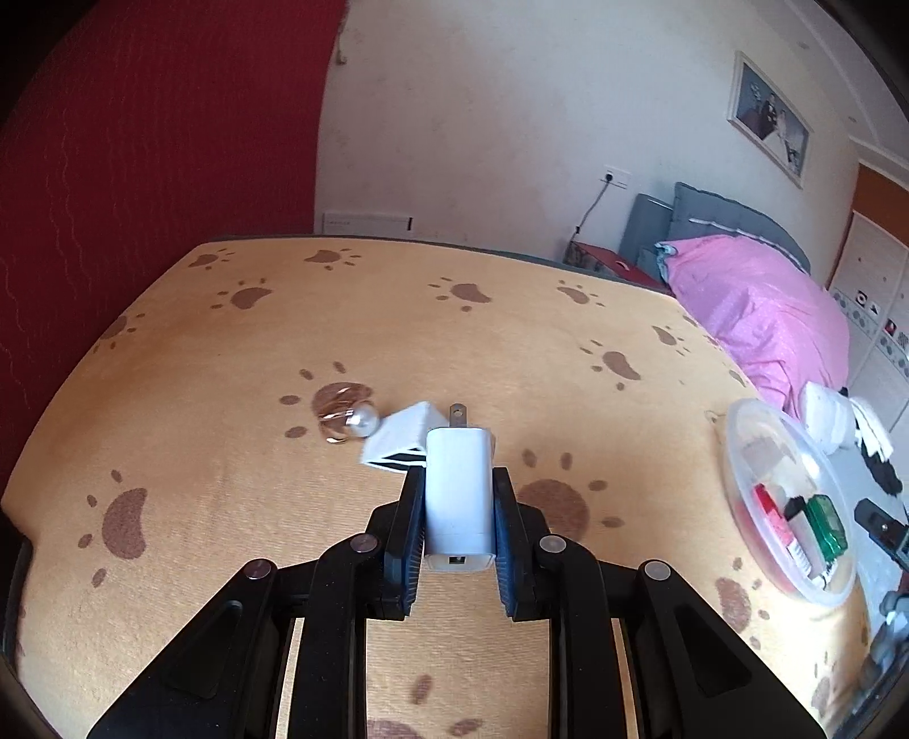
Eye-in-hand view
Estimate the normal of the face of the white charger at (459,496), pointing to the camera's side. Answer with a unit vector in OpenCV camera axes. x=0.01, y=-0.60, z=-0.80
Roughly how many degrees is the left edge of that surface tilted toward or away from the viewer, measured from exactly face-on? toward by 2°
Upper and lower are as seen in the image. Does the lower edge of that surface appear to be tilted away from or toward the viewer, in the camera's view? toward
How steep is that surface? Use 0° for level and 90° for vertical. 16°
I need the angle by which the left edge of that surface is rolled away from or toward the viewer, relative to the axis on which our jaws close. 0°
